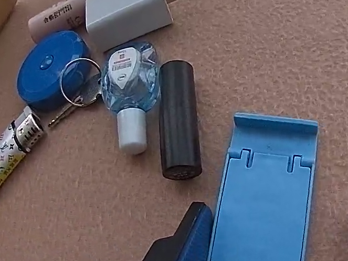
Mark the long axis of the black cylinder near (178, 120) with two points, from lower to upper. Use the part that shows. (182, 179) and (177, 60)
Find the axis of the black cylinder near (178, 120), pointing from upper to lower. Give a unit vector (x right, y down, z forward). x=0.03, y=0.89, z=-0.46
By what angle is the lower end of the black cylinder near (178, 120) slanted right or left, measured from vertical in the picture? 2 degrees right.
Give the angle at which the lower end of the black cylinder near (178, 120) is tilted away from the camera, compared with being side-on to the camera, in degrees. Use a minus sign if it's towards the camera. -30
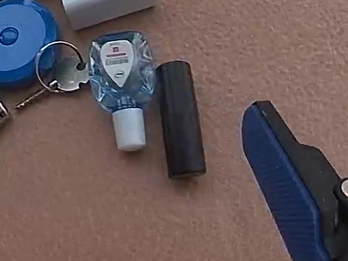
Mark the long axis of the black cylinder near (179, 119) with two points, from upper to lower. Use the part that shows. (172, 60) and (186, 178)
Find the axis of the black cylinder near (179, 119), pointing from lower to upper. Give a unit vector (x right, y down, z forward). x=-0.12, y=-0.95, z=0.28
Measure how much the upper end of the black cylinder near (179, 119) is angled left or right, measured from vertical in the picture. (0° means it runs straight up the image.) 7 degrees left.
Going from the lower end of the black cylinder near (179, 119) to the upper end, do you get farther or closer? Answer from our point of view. Farther.
